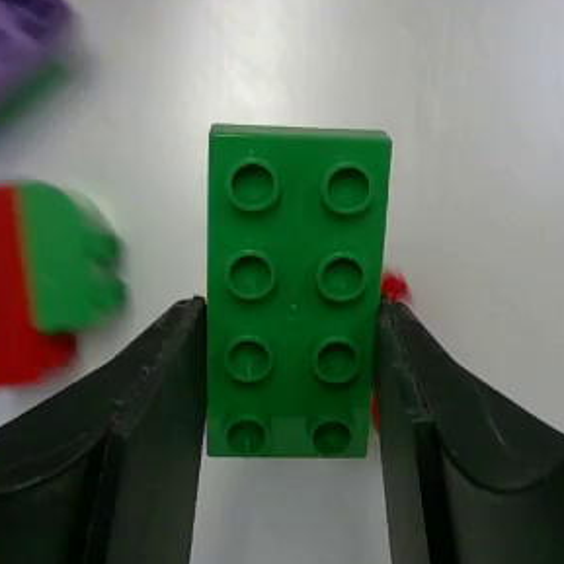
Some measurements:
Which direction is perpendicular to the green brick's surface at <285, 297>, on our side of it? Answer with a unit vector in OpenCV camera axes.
x=0.01, y=0.29, z=-0.96

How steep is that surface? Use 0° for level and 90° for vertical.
14°.

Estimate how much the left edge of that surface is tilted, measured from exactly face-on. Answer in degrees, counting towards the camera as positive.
1

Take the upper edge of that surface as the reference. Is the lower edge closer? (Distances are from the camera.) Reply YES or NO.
NO

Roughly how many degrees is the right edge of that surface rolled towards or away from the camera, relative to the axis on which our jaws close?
4° away.

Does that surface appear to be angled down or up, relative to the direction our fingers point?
Up.

